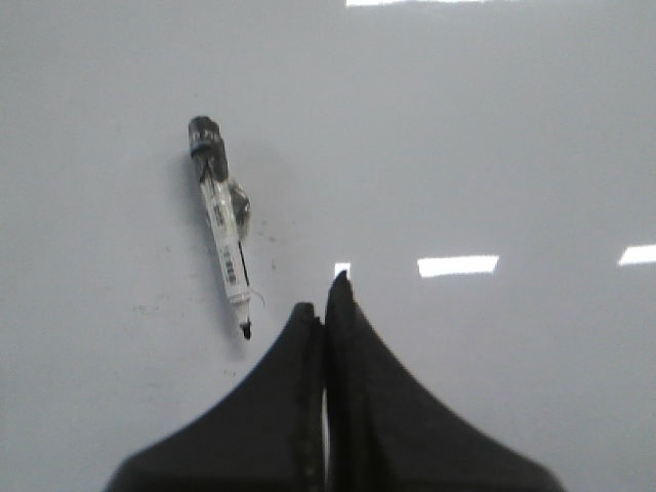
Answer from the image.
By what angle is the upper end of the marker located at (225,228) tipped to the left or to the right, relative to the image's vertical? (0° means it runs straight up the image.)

to the left by 12°

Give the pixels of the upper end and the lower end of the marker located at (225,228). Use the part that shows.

(200,116) and (248,338)

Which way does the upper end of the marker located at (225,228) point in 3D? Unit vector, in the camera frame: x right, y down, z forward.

[-0.23, -0.97, 0.03]

